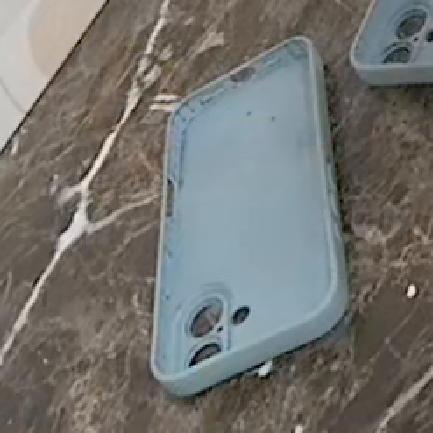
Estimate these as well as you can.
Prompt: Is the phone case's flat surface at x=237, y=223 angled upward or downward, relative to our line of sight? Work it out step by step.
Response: Normal (right, down, forward): [-0.56, -0.59, -0.58]
Result: Up

